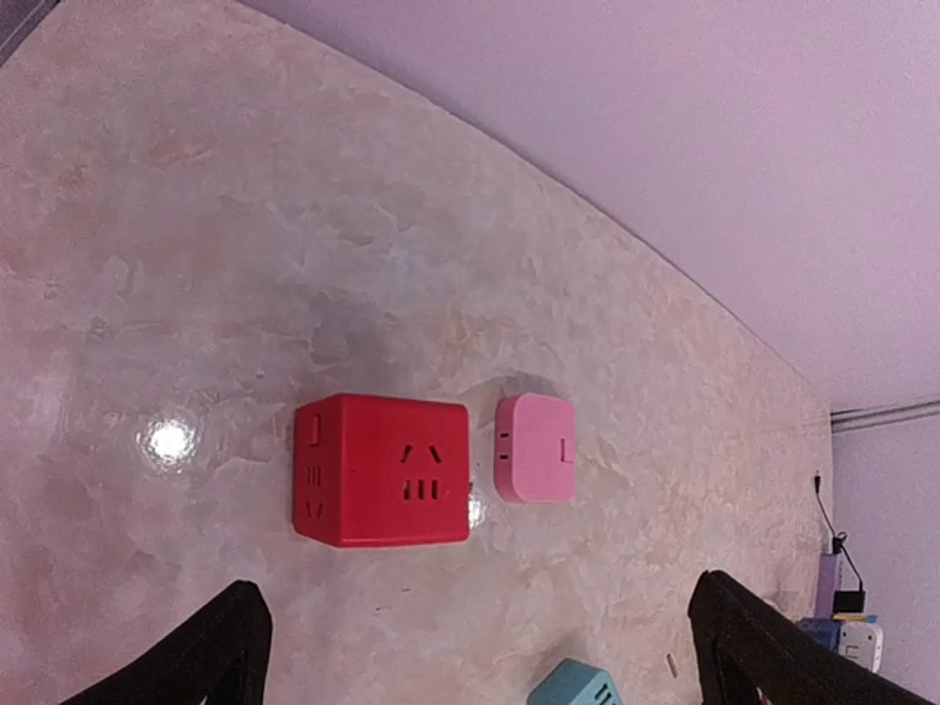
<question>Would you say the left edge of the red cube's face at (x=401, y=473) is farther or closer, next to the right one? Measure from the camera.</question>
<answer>closer</answer>
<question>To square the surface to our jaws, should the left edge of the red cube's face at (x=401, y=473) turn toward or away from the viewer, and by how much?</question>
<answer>turn it away from the viewer by 37°</answer>
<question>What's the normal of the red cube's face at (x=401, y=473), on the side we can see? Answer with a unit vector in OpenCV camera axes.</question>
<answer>x=0.59, y=-0.20, z=-0.78</answer>
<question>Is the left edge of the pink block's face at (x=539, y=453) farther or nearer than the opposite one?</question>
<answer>nearer</answer>
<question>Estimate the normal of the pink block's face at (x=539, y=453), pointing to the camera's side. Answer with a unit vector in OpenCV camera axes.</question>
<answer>x=0.60, y=-0.19, z=-0.78</answer>
